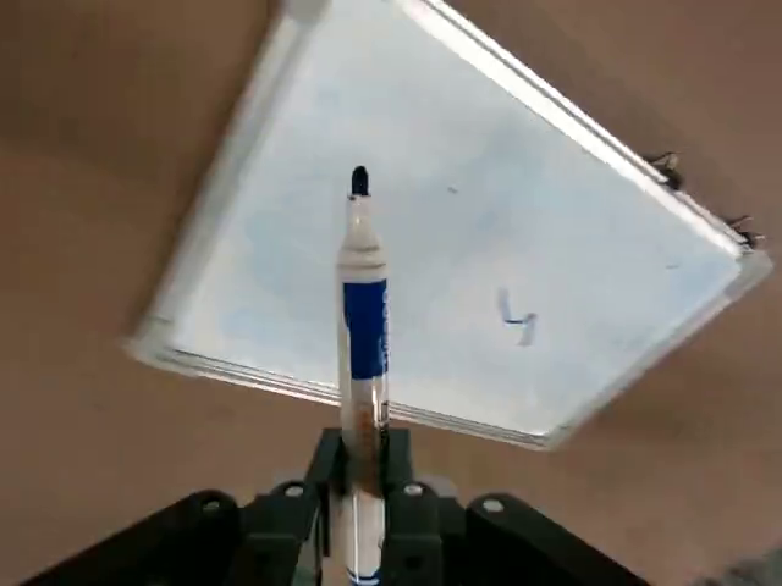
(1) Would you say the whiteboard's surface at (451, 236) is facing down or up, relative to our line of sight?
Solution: Down.
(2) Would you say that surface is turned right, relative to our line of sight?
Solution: Yes.
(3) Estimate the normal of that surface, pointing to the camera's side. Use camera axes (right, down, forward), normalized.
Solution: x=0.20, y=0.62, z=-0.76
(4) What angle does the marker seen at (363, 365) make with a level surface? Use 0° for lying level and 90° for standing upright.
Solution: 26 deg.
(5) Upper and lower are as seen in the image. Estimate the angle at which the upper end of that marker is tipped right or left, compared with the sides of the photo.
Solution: Left by 1 deg.
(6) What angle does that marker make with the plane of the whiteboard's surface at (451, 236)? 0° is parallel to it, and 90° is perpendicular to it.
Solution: 26 deg.
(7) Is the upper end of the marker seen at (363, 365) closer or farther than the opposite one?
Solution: Closer.
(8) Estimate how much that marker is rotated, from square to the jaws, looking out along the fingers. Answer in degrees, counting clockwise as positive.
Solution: 0
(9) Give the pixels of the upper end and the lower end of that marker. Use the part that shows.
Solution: (360, 166) and (367, 585)
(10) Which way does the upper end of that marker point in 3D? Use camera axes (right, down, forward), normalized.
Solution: x=0.00, y=-0.98, z=-0.22
